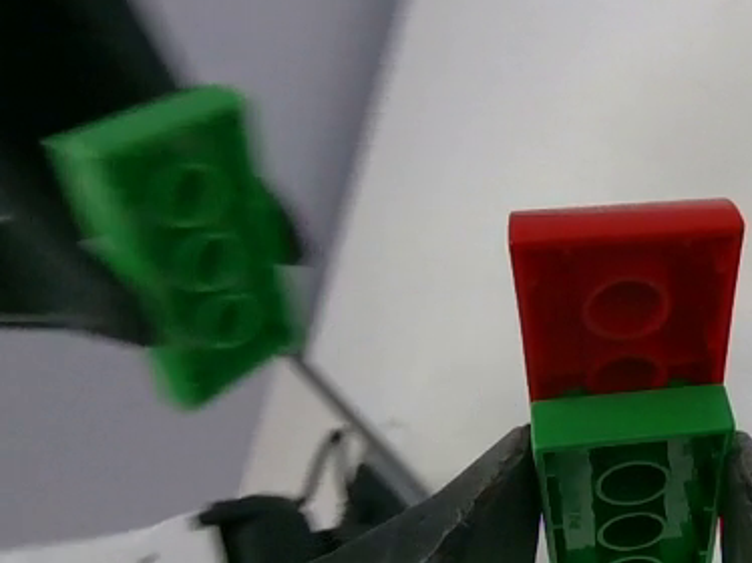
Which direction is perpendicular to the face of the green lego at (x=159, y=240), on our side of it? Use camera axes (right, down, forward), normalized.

(0.53, 0.43, -0.73)

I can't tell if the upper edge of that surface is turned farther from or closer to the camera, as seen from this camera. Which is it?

closer

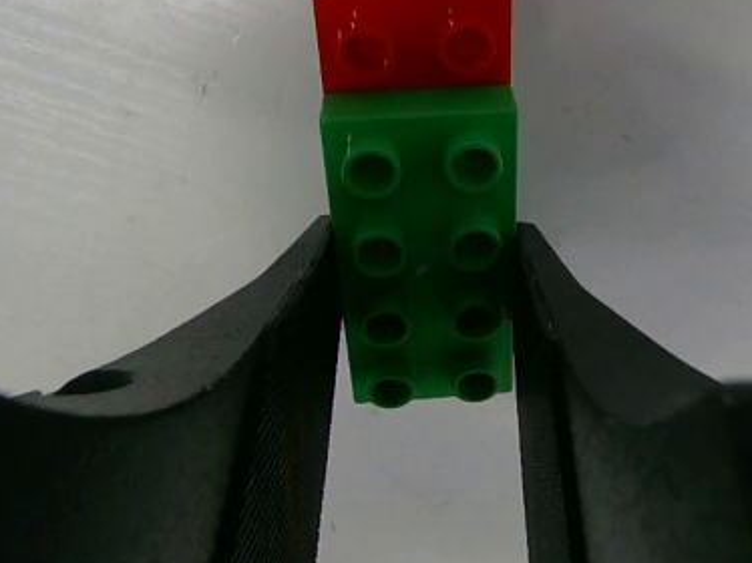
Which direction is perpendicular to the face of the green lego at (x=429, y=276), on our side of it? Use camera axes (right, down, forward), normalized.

(-0.03, 0.60, -0.80)

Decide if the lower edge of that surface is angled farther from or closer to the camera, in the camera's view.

farther

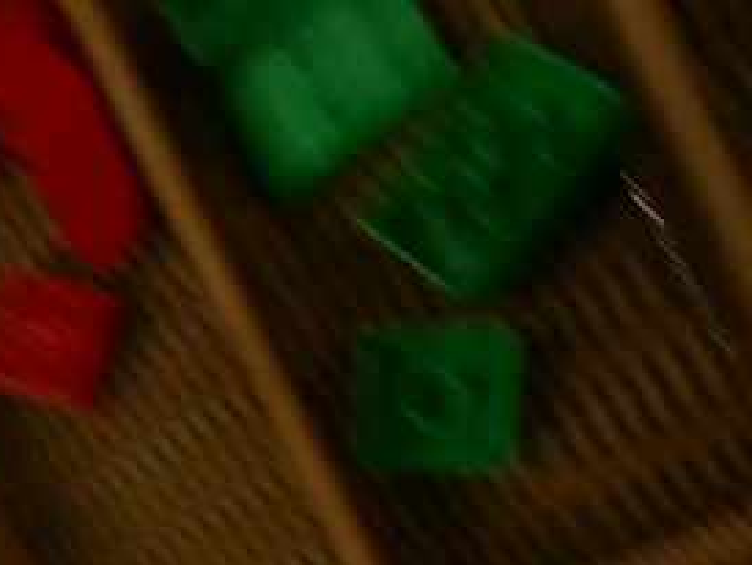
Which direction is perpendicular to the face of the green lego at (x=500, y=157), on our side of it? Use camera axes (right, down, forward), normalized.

(-0.23, -0.21, -0.95)

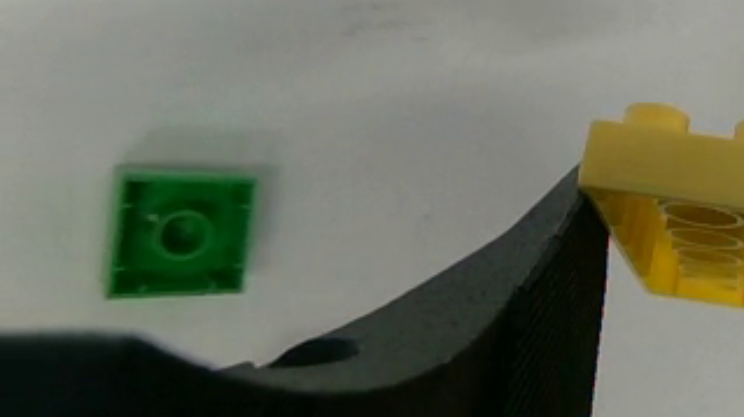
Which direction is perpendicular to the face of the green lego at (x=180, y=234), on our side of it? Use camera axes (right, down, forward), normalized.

(0.29, 0.11, -0.95)

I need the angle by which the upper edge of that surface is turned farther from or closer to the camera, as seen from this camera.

8° closer

